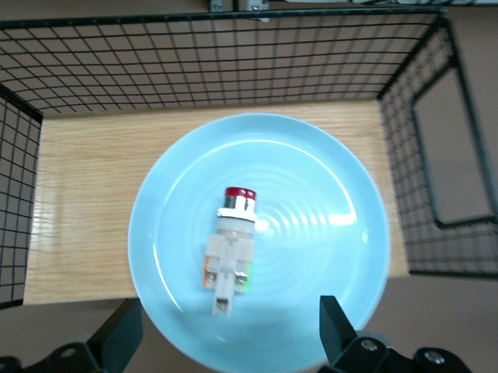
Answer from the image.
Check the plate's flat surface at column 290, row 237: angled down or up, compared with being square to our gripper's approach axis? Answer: Up.
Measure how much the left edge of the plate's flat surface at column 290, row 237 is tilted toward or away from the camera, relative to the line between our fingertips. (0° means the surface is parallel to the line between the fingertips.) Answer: 4° toward.
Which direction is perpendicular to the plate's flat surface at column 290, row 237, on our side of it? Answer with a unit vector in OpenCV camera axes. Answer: (0.05, -0.24, -0.97)
